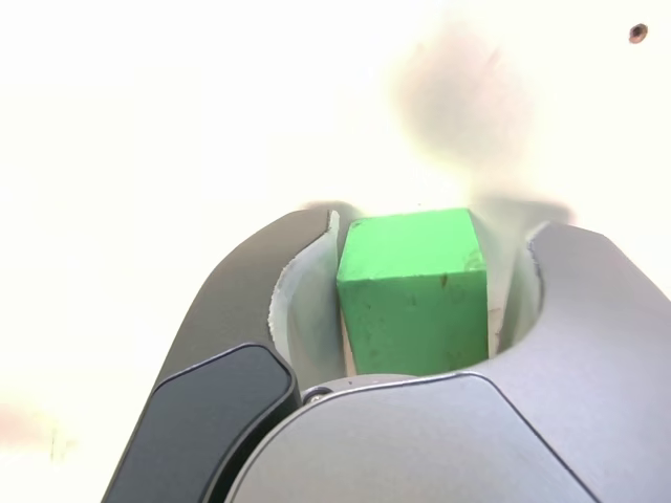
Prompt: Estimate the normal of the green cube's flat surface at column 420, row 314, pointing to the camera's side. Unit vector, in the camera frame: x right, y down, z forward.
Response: x=-0.14, y=0.41, z=-0.90

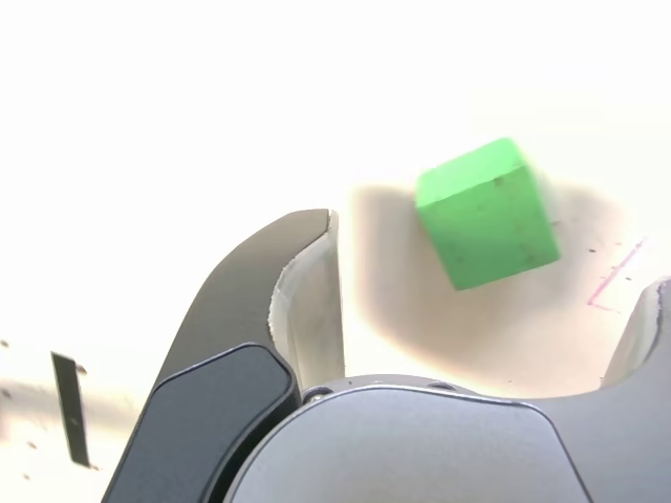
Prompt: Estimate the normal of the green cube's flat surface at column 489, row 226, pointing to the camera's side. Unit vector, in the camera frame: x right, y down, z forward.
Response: x=-0.24, y=0.46, z=-0.85

